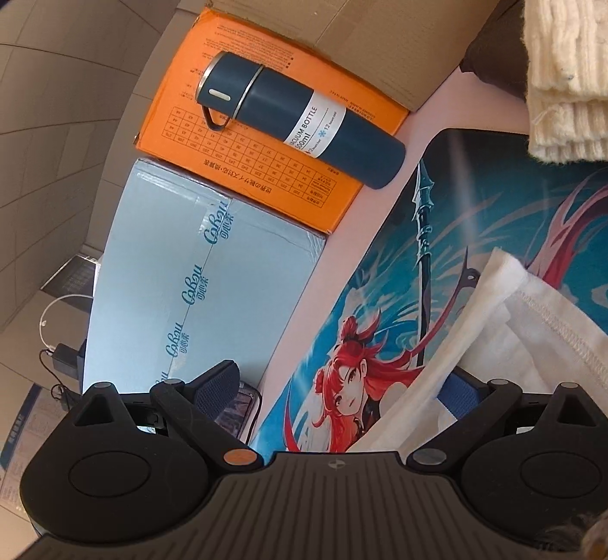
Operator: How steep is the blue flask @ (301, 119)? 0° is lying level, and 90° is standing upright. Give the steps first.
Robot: Ends: right (396, 173); left (201, 76)
Axis, left to right (right, down, forward): x=0.88, y=0.36, z=0.30
Up: x=-0.88, y=-0.36, z=-0.30
Result: 90°.
